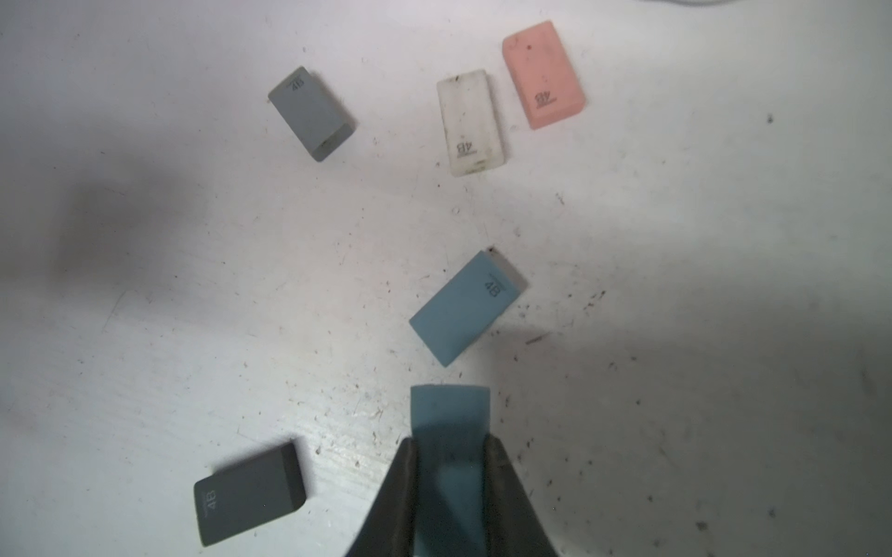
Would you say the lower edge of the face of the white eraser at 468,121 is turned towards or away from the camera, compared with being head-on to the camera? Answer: towards the camera
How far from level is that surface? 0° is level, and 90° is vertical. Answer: 1 degree
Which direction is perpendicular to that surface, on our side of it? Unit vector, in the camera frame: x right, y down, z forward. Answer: x=-0.14, y=-0.18, z=-0.97
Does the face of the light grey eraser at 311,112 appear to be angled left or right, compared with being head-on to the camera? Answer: left
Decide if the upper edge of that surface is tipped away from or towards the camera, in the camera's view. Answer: away from the camera
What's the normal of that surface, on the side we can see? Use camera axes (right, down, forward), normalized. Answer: x=-0.14, y=-0.16, z=-0.98
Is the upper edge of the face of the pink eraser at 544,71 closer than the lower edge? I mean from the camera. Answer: nope
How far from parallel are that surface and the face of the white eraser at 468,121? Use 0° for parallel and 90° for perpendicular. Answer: 1 degree
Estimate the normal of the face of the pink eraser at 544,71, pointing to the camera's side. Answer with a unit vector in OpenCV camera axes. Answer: x=-0.16, y=-0.16, z=-0.97
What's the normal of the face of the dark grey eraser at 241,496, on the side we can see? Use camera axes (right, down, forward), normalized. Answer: x=-0.14, y=-0.19, z=-0.97
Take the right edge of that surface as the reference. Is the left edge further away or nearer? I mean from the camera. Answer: further away
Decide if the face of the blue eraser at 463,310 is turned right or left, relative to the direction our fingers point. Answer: left
